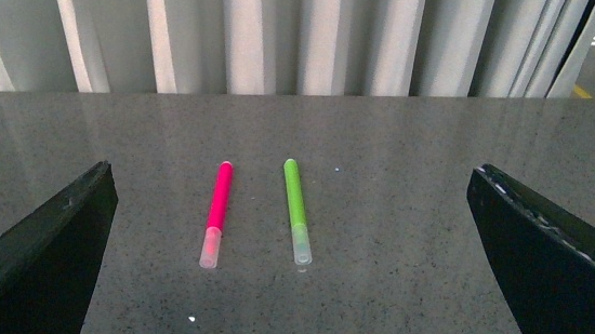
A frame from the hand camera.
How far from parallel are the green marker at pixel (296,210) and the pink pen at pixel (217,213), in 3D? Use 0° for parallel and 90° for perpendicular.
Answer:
5 deg.
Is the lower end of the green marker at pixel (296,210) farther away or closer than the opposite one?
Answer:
Closer.
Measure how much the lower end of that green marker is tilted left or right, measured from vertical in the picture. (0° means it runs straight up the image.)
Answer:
Right by 8 deg.
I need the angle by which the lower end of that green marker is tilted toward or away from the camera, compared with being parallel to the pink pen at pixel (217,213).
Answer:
0 deg.
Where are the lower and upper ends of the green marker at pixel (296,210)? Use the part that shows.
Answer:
(303,264) and (289,159)
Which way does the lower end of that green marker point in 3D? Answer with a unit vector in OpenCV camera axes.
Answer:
(0.10, 0.65, -0.75)
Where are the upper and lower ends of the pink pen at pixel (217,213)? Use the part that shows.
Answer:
(227,161) and (206,268)
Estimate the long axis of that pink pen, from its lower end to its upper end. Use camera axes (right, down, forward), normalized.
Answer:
(0.00, -0.66, 0.75)
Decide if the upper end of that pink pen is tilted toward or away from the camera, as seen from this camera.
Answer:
Away.
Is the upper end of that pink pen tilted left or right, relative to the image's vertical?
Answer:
Right.
